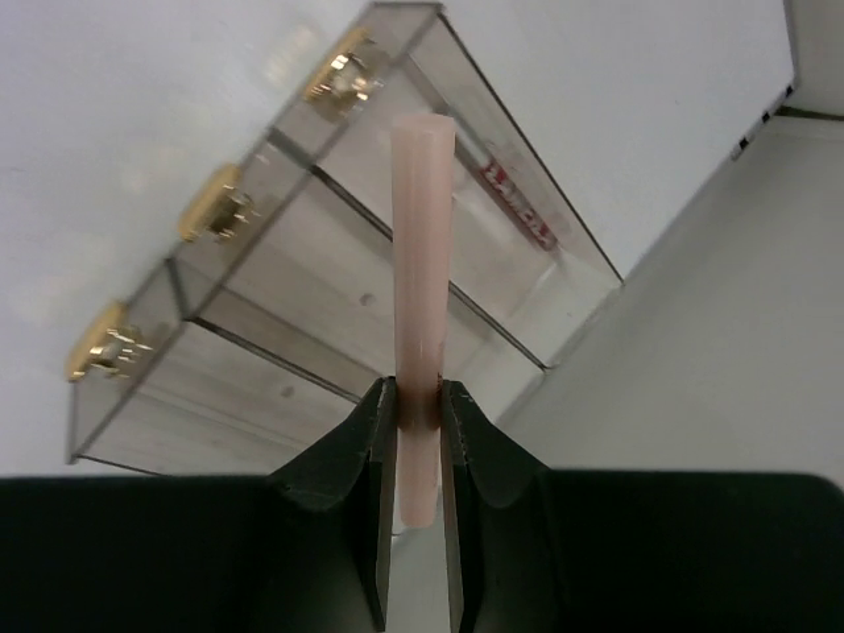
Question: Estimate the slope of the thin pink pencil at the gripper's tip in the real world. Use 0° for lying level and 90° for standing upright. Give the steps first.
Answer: Ends: upper <425, 114>; lower <415, 526>
Axis, lower to upper (right, down, forward): (0.02, -0.86, -0.51)
Up: (0.48, 0.48, -0.73)
Result: 2 degrees

